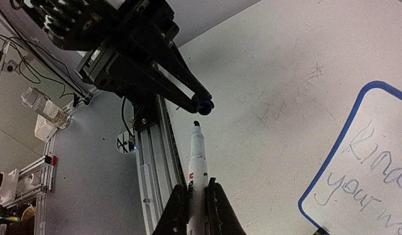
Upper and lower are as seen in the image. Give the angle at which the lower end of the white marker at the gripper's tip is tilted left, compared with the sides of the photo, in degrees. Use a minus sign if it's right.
2
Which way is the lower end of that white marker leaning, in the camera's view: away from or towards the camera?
towards the camera
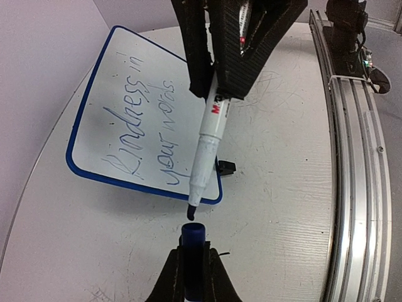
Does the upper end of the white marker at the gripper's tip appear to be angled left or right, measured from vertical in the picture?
right
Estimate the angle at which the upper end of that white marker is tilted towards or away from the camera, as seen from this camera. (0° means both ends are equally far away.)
1 degree towards the camera
